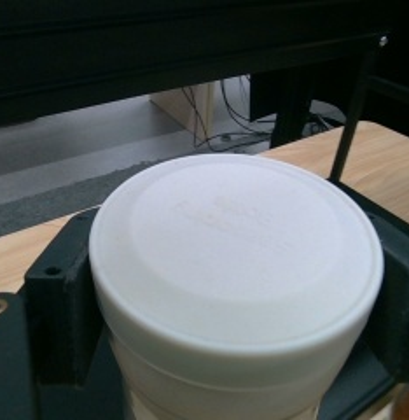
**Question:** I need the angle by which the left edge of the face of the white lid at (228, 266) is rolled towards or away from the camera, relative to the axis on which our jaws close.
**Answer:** 0°

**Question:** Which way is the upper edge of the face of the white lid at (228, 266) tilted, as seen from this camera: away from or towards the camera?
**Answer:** away from the camera

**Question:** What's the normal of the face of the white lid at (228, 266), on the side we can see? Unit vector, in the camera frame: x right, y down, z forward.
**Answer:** [0.04, -0.74, -0.67]

